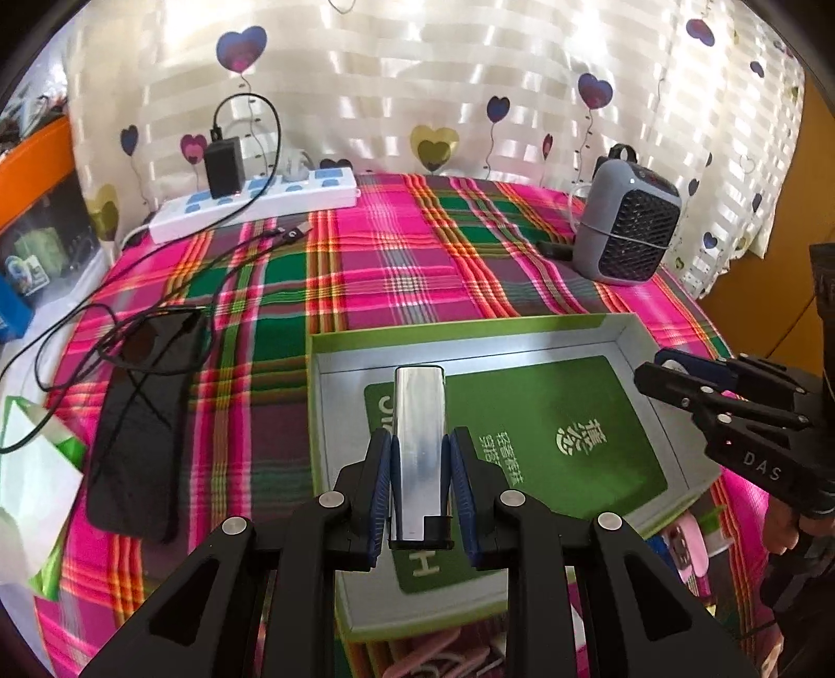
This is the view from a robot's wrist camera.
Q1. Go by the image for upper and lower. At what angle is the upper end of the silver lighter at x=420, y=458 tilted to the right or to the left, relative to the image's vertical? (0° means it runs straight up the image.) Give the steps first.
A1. Ends: upper x=417, y=365; lower x=422, y=550
Result: To the left by 2°

